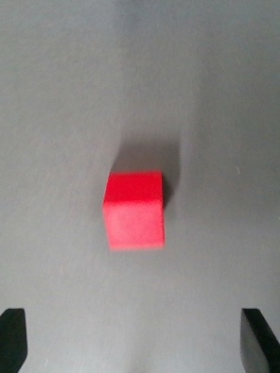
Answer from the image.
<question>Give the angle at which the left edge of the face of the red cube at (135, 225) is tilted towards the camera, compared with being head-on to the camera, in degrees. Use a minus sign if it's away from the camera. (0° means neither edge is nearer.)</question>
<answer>-1</answer>
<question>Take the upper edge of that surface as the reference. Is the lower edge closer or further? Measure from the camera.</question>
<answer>further</answer>
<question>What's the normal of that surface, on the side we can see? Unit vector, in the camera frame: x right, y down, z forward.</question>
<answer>x=0.00, y=0.50, z=-0.86</answer>
